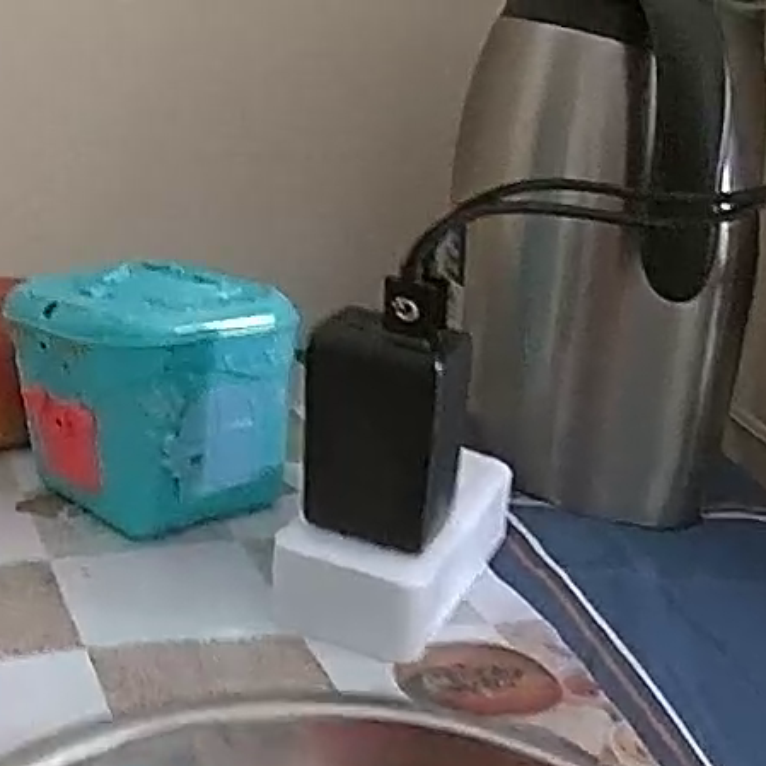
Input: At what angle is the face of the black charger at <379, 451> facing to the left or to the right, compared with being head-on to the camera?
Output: To the left by 17°
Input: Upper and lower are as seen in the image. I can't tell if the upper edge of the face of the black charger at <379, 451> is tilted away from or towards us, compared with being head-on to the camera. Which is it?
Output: Towards us
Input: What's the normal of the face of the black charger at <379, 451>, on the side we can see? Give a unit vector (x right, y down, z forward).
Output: (-0.27, 0.31, -0.91)
